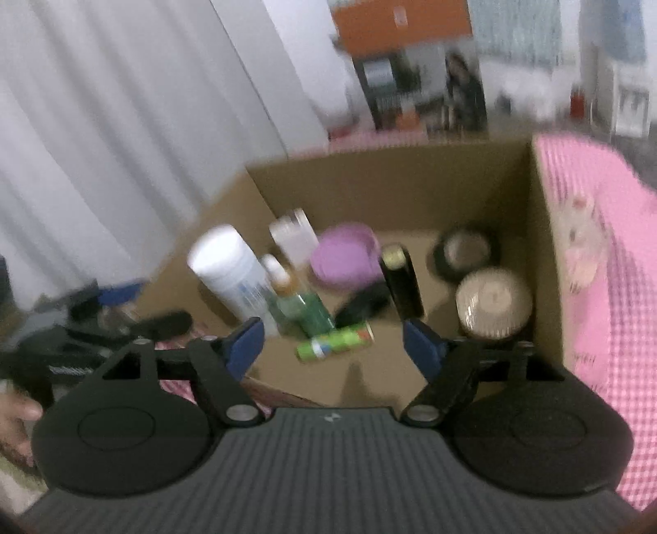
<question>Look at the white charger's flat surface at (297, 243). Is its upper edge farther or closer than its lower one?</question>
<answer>closer</answer>
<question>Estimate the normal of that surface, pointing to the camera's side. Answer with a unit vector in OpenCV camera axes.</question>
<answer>x=0.09, y=0.55, z=-0.83</answer>
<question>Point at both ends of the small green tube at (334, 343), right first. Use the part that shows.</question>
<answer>(372, 330) and (296, 355)</answer>
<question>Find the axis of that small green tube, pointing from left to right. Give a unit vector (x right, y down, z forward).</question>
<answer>x=0.93, y=-0.35, z=-0.09</answer>
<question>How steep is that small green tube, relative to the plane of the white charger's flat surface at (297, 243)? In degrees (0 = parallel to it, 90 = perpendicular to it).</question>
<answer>2°</answer>
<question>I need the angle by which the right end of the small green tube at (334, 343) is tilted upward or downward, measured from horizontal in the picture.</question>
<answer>19° upward</answer>
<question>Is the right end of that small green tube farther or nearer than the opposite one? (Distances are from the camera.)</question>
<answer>nearer</answer>
